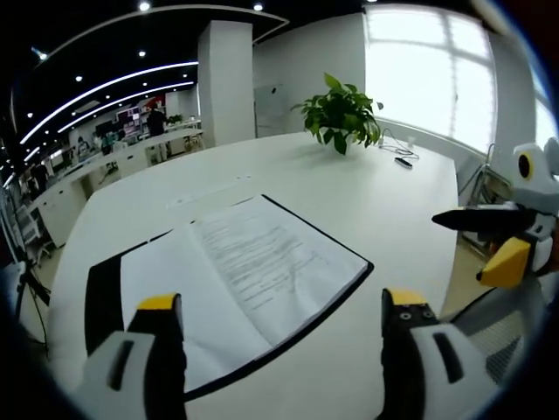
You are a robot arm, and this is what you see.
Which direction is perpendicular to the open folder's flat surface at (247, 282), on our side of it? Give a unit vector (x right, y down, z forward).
x=-0.06, y=-0.83, z=-0.55
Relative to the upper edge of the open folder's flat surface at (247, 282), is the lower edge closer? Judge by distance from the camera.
Yes
